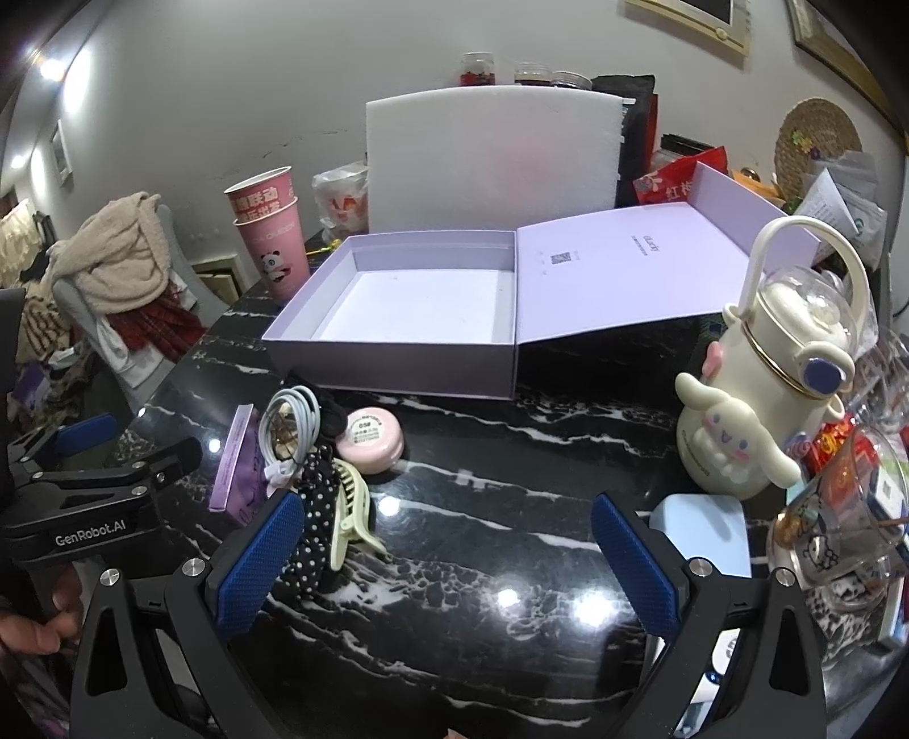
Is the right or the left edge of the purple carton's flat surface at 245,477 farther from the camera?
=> right
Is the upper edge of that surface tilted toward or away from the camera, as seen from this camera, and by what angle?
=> 3° away
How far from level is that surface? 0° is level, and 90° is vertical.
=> 88°
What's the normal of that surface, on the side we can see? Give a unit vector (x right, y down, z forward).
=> x=0.99, y=-0.10, z=0.05
